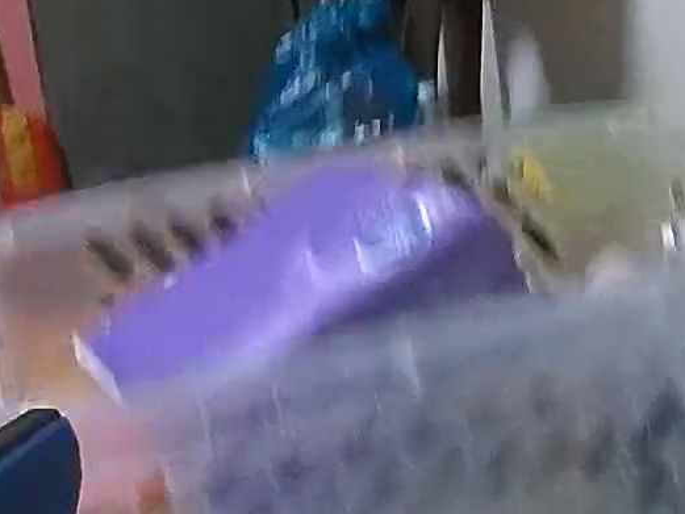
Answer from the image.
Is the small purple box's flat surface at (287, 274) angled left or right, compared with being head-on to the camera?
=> left
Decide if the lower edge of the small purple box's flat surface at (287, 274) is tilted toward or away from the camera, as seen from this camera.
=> toward
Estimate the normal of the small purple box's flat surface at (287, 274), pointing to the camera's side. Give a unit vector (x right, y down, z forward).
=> x=-0.40, y=-0.79, z=-0.46
